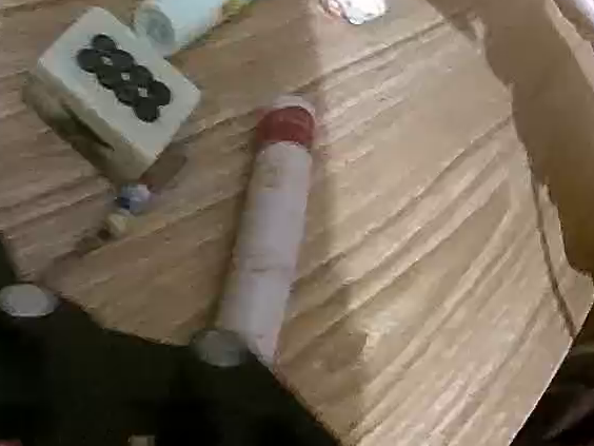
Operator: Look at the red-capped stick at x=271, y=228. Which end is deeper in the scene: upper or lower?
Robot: The upper end.
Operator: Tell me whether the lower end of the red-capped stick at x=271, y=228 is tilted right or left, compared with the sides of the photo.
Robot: Left.
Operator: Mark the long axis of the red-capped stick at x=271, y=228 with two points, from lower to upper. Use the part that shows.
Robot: x=240, y=358 and x=290, y=95
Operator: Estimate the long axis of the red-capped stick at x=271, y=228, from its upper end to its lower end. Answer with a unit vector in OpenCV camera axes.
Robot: (-0.12, 0.90, -0.42)
